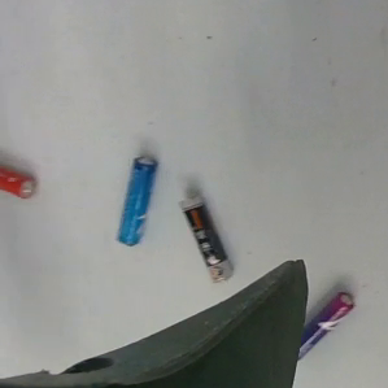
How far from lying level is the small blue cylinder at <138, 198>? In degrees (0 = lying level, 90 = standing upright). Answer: 4 degrees
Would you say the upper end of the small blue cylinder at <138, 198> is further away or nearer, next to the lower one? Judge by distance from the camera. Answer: Nearer
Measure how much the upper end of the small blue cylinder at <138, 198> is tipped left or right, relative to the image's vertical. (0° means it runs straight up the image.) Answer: Right by 13 degrees
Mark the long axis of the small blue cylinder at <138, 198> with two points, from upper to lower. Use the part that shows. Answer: <149, 151> and <127, 245>
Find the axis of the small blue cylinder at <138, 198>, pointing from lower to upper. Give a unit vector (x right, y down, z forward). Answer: x=0.22, y=-0.92, z=-0.32
